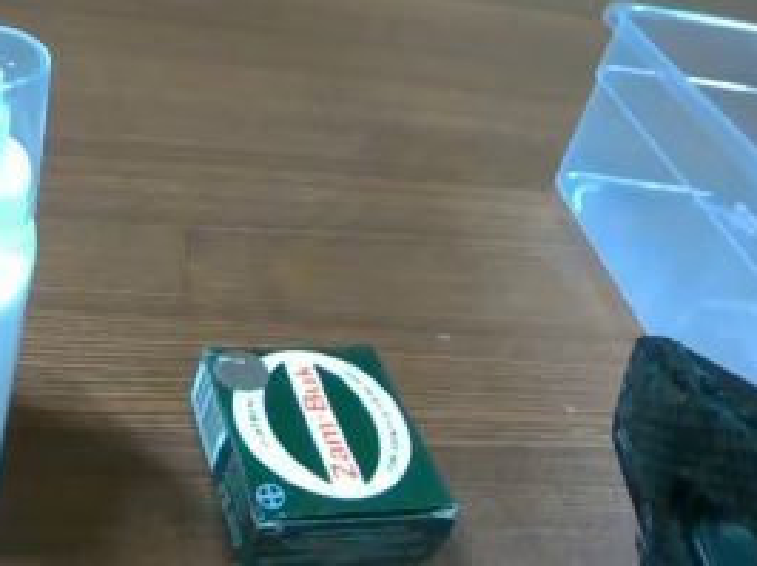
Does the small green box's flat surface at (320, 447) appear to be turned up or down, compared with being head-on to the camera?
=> Up.
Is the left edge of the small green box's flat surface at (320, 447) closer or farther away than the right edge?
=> Closer.
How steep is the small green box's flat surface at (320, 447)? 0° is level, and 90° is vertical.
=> 1°.
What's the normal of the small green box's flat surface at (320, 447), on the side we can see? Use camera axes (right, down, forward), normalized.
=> (0.30, -0.74, -0.61)
